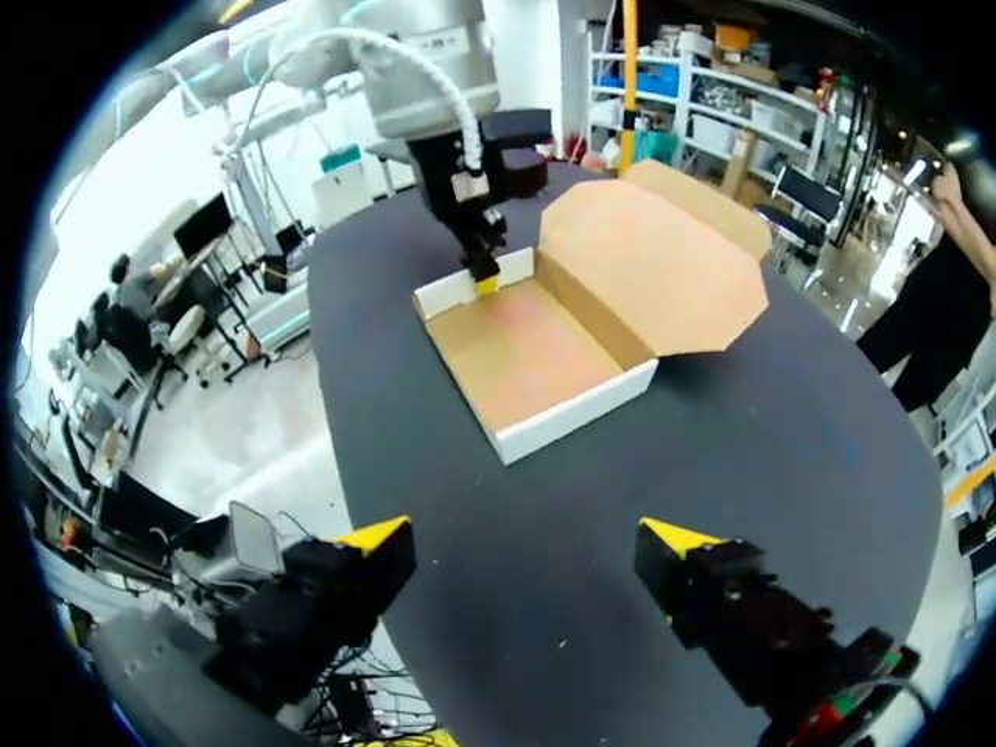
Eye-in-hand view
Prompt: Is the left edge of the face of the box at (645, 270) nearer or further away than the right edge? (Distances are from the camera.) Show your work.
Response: Normal (right, down, forward): (-0.55, -0.34, -0.76)
Result: further away

